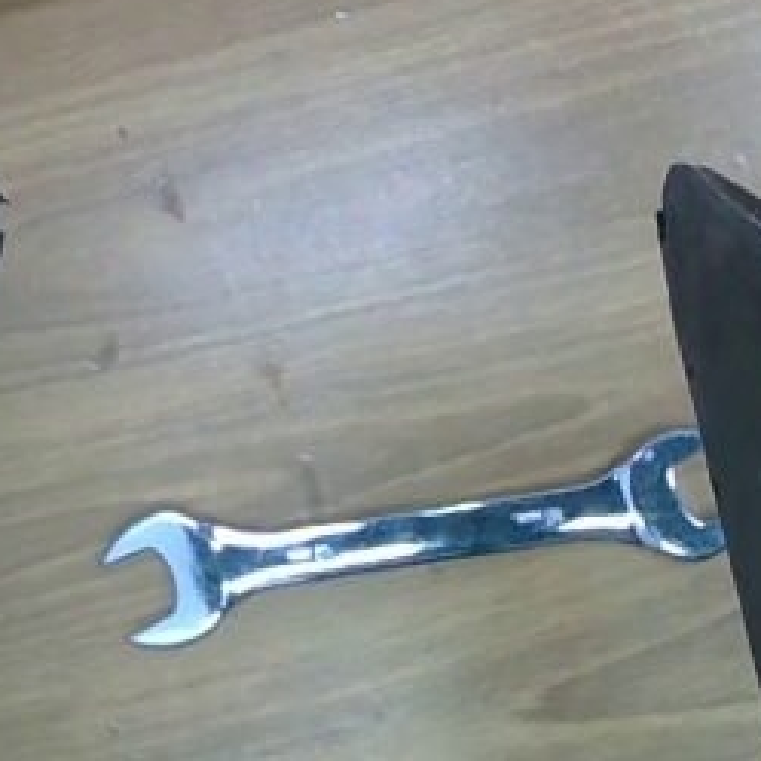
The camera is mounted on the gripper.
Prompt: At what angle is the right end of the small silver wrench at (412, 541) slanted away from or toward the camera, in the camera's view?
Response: 6 degrees toward the camera

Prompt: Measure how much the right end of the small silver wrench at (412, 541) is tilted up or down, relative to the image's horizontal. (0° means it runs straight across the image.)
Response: 9 degrees up

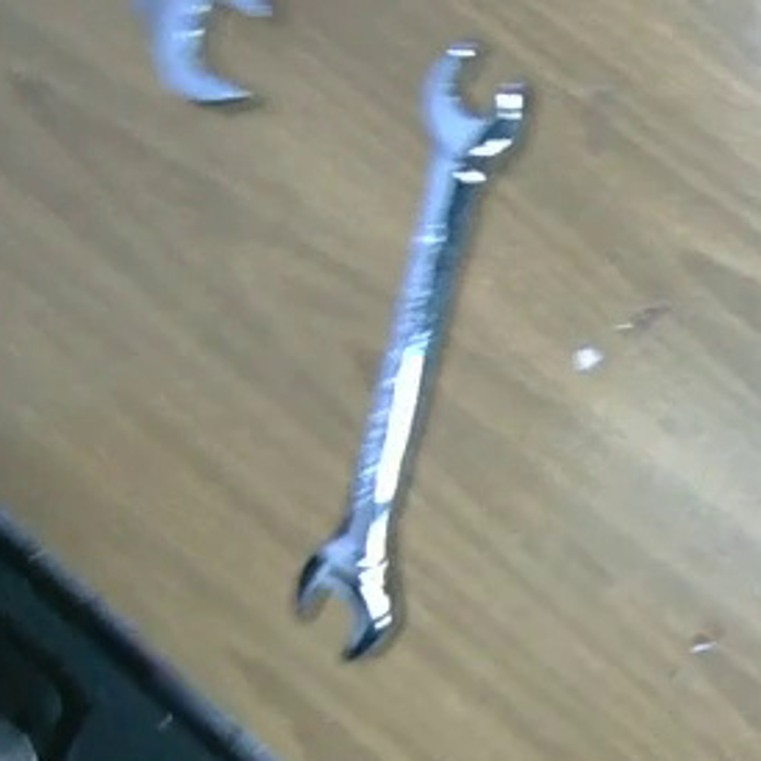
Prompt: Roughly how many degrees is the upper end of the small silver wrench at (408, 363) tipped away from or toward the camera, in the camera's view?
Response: 10 degrees toward the camera

